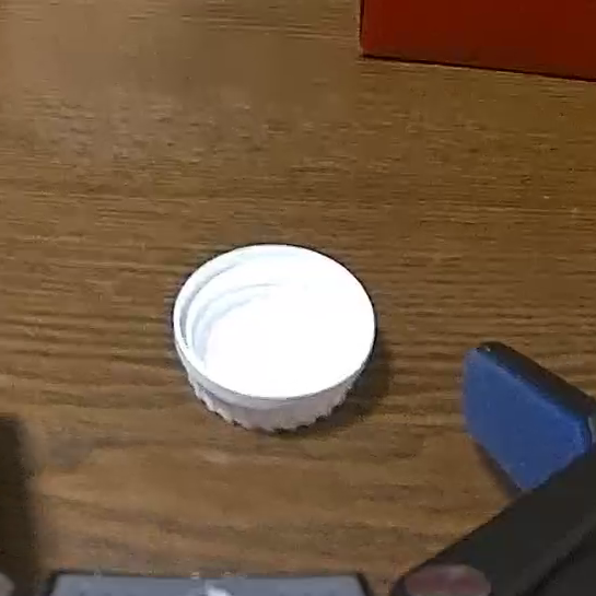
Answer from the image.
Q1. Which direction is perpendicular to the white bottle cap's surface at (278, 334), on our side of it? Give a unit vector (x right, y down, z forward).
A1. x=-0.01, y=-0.38, z=-0.93

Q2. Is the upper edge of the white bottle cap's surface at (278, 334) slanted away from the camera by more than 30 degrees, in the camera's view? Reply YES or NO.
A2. NO

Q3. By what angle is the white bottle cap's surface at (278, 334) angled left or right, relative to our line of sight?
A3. 2 degrees left.

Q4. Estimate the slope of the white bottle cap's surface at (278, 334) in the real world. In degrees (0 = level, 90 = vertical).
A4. 20 degrees.

